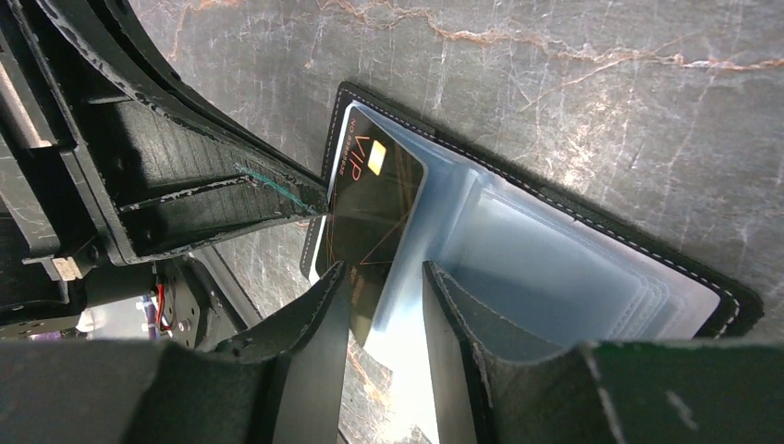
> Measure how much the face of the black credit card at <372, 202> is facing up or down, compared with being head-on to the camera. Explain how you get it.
Normal (right, down, forward): [-0.71, 0.11, -0.69]
Result: Down by 7°
